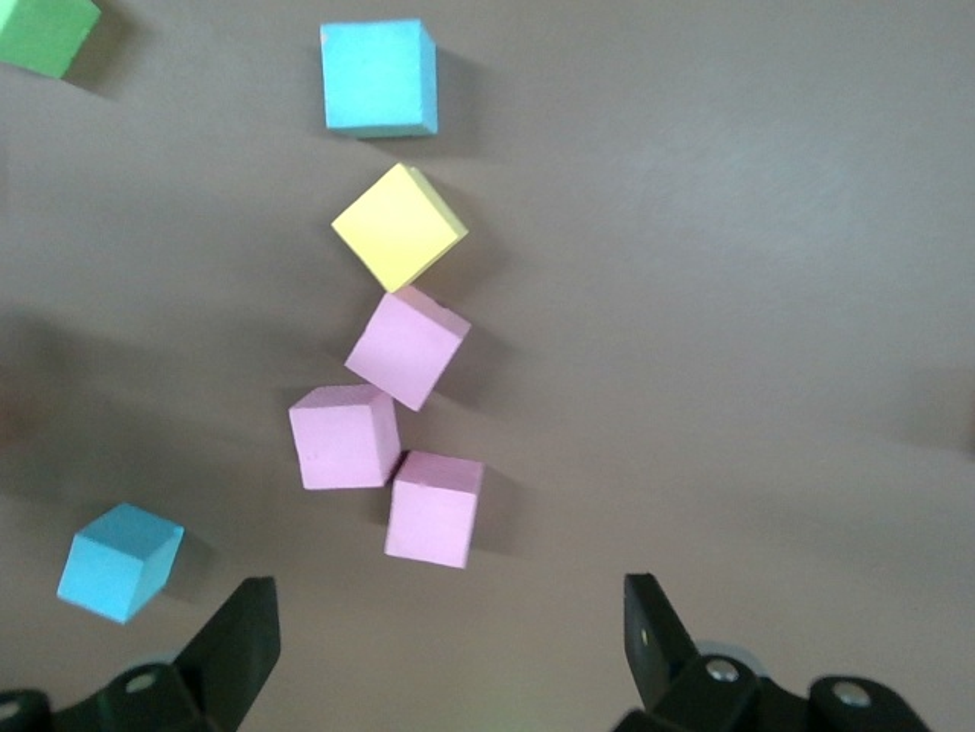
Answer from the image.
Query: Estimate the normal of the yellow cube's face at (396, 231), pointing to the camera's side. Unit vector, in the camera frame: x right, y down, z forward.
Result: x=-0.09, y=0.25, z=-0.96
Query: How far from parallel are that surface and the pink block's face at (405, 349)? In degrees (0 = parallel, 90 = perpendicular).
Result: 0°
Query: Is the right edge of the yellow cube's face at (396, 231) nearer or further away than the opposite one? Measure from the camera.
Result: nearer
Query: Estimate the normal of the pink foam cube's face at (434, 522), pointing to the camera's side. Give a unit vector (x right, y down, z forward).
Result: x=-0.09, y=0.23, z=-0.97
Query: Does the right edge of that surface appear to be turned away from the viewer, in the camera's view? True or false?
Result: false
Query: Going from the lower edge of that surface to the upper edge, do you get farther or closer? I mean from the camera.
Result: closer
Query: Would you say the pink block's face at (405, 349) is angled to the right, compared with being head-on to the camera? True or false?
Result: false
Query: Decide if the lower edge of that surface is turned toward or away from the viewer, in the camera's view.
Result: away from the viewer
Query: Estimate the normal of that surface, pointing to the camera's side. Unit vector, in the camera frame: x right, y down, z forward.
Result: x=-0.10, y=0.25, z=-0.96
